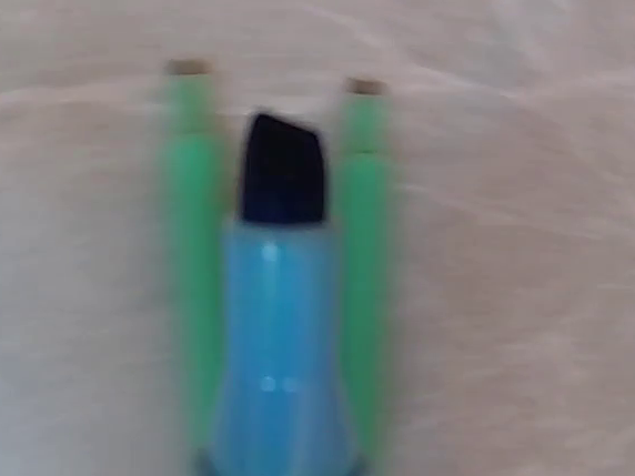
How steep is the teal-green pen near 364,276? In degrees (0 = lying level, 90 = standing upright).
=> 1 degree.
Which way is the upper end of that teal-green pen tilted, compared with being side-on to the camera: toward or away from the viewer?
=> Away.
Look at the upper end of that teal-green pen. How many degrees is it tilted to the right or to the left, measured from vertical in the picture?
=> 0 degrees.
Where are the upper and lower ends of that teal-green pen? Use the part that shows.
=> 361,79 and 363,475
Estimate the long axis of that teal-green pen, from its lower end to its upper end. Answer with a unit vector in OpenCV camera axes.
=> (0.01, -0.96, 0.30)
